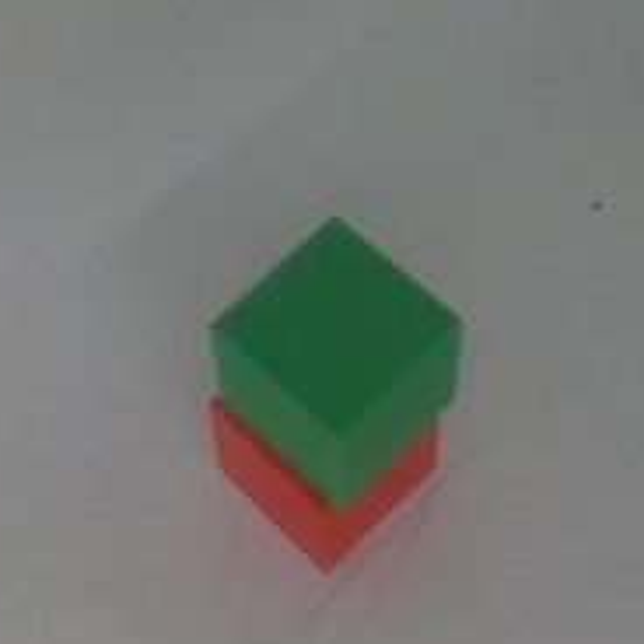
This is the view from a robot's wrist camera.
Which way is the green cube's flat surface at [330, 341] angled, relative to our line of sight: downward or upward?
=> Up.
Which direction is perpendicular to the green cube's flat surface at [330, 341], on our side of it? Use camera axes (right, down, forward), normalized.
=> [-0.03, -0.40, -0.92]
